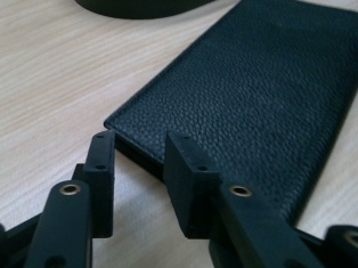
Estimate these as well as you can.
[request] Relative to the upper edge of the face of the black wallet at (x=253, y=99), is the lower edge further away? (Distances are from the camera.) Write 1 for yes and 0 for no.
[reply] 0
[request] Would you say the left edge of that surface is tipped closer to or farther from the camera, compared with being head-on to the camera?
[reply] Closer.
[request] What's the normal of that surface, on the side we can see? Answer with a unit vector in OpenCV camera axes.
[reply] x=0.14, y=-0.58, z=-0.80
